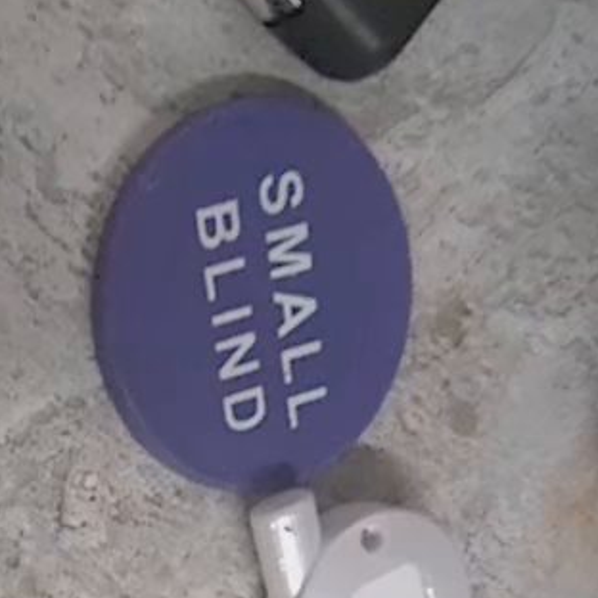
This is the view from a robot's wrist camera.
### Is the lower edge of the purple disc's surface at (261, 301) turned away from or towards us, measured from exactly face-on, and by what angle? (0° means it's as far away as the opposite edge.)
2 degrees away from us

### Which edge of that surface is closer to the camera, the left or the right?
The left edge

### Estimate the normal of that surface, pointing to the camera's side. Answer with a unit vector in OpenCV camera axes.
(0.55, 0.03, -0.84)

